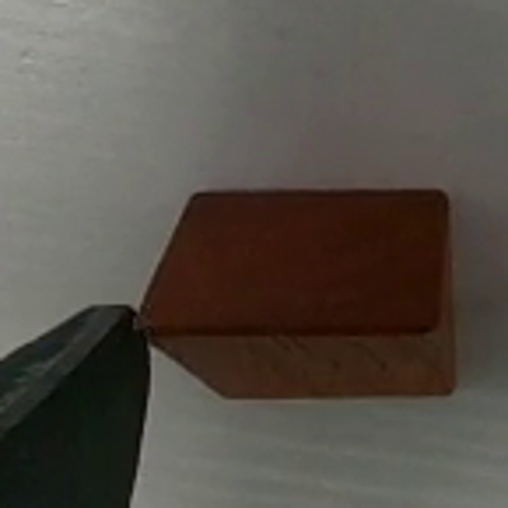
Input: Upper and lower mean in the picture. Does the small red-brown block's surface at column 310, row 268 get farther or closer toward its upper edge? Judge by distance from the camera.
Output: farther
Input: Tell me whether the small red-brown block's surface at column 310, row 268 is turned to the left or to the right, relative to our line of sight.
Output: left
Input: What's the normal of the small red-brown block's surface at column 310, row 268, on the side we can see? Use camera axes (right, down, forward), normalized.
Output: x=-0.11, y=-0.83, z=-0.55
